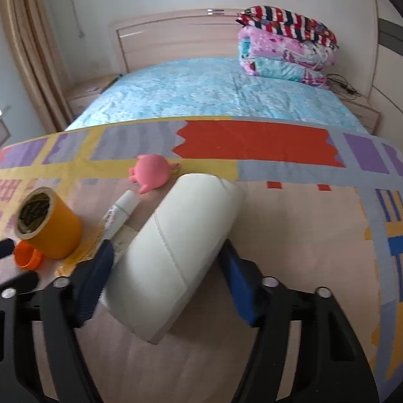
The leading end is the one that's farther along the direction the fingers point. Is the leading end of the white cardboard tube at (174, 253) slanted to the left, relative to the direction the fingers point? No.
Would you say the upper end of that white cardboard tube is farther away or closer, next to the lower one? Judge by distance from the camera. Farther away.
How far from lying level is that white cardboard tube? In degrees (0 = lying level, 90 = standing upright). 2°.
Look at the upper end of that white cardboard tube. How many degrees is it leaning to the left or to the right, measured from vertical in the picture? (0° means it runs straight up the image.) Right by 31°.
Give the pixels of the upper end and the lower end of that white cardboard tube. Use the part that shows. (219, 174) and (125, 329)
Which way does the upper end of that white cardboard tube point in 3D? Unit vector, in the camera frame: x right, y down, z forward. x=0.42, y=-0.74, z=0.52
